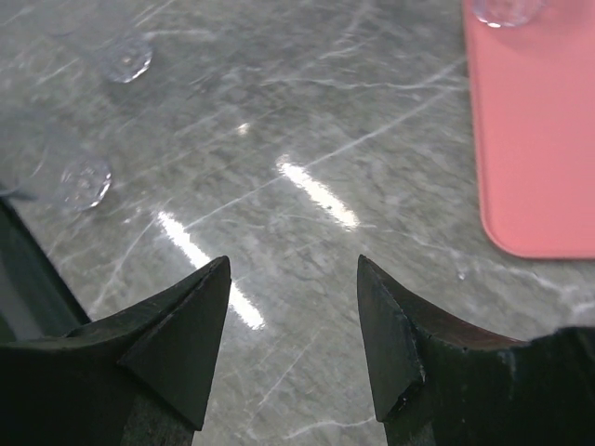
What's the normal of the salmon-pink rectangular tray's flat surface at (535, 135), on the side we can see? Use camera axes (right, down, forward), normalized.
(-0.22, -0.23, -0.95)
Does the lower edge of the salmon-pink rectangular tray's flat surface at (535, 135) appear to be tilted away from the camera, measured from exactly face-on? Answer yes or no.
No.
